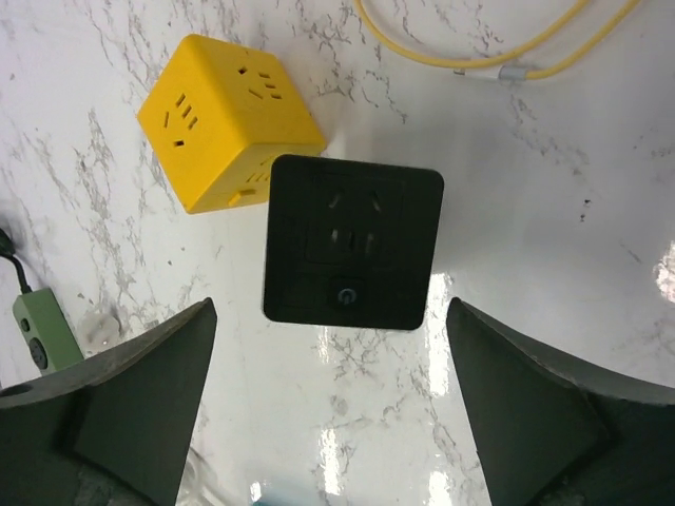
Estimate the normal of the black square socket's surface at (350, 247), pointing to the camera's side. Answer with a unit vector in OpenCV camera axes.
(0.05, 0.24, -0.97)
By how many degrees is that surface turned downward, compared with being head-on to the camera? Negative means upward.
13
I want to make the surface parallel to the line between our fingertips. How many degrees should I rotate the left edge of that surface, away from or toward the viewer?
Turn it away from the viewer by 2 deg
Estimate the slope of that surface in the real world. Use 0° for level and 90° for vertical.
37 deg
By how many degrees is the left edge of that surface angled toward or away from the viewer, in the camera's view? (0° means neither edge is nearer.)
Toward by 5 deg
